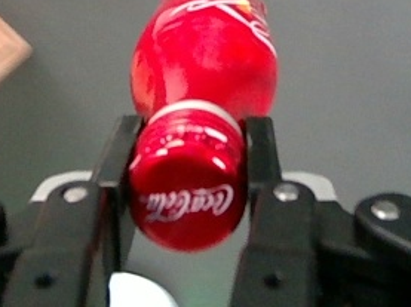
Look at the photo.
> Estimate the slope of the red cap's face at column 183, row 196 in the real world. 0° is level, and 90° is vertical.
1 degree
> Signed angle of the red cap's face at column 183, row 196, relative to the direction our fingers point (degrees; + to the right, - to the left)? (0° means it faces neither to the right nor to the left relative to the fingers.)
-1
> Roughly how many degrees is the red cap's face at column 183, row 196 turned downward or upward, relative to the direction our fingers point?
Down by 2 degrees
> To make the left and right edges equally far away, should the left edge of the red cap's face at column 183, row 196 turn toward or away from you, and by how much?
Turn it toward me by 6 degrees
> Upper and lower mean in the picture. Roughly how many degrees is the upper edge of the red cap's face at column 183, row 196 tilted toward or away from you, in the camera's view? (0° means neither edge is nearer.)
Toward by 33 degrees
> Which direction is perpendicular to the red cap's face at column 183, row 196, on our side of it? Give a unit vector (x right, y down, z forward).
(-0.05, 0.48, -0.87)
